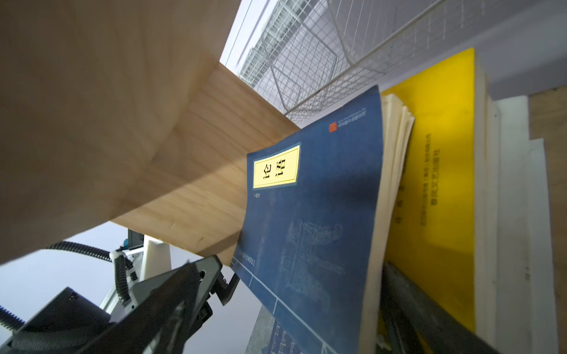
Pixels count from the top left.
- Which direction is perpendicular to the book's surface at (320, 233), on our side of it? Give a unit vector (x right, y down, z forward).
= (-0.86, -0.26, -0.45)
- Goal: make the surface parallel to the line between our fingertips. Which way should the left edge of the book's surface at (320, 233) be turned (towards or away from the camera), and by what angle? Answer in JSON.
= {"turn": "towards", "degrees": 59}
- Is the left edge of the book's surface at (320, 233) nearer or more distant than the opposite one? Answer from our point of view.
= More distant
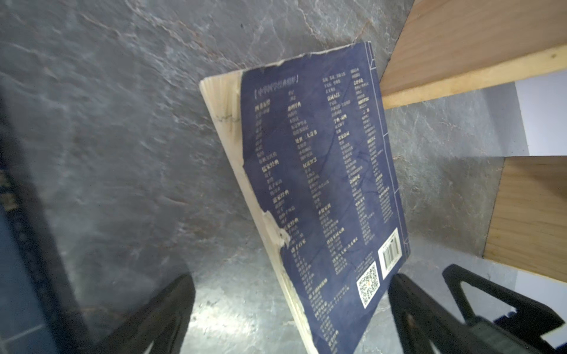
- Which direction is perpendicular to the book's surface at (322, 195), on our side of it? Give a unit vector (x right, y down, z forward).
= (0.55, 0.06, -0.84)
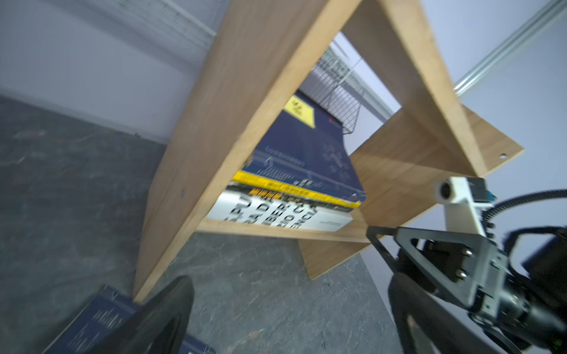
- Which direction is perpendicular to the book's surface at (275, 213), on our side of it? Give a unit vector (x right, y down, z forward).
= (0.29, 0.76, -0.59)
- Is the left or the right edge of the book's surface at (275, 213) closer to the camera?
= Left
